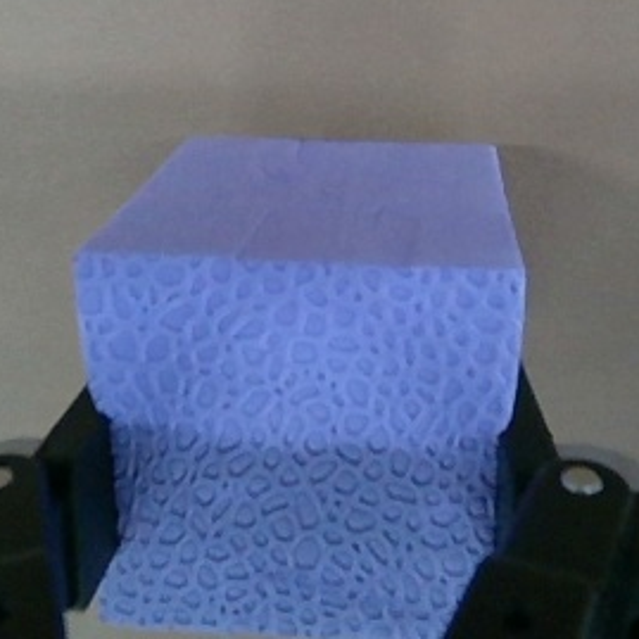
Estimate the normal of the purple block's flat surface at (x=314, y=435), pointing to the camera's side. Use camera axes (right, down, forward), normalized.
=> x=-0.10, y=0.41, z=-0.90
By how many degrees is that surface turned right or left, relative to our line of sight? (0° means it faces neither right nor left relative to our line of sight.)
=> Left by 7°
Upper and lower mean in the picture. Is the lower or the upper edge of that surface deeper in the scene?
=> Lower
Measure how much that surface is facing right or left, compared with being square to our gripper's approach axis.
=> Left by 3°
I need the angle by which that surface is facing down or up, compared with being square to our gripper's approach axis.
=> Down by 5°
